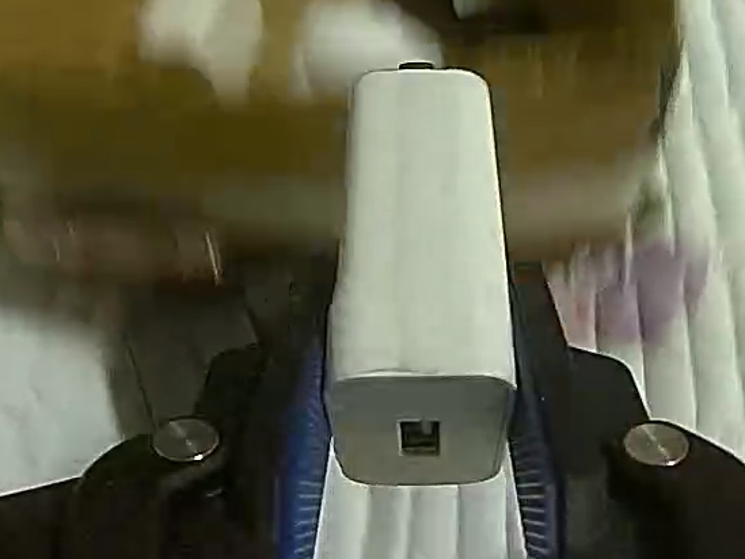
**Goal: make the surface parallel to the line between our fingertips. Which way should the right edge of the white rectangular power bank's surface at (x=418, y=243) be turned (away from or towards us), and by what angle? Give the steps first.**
Normal (right, down, forward): x=-0.06, y=-0.60, z=-0.80
Line between the fingertips: x=1.00, y=0.01, z=-0.05
Result: Turn it 2 degrees away from us.

